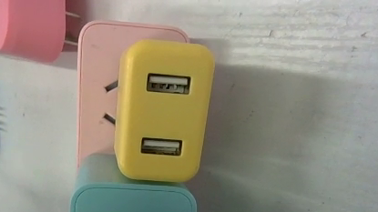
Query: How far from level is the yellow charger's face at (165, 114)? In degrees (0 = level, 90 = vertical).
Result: 48 degrees
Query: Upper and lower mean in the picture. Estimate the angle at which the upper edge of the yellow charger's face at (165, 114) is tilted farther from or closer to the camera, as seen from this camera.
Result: 3 degrees closer to the camera
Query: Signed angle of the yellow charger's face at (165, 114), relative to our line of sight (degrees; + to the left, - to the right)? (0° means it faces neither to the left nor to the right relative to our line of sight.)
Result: -5
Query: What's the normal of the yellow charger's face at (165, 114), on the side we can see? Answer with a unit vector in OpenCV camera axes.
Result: [0.16, 0.04, -0.99]
